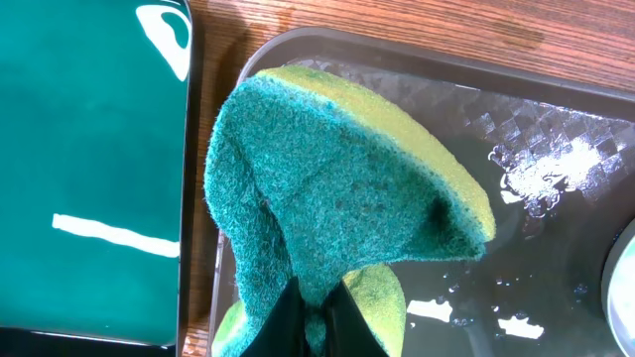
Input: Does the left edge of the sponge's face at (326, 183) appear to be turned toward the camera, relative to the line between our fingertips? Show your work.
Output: Normal (right, down, forward): [-0.21, 0.31, -0.93]
Line between the fingertips: [1.00, 0.01, 0.00]
Result: no
